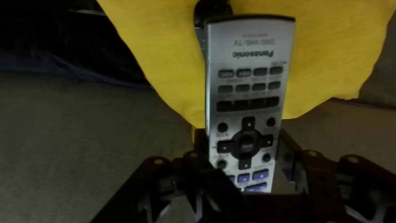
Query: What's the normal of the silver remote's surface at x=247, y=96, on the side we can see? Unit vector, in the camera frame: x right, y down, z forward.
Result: x=0.16, y=0.37, z=-0.92
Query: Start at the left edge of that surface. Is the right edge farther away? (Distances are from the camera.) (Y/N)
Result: Y
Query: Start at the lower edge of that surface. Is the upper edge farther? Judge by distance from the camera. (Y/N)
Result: N
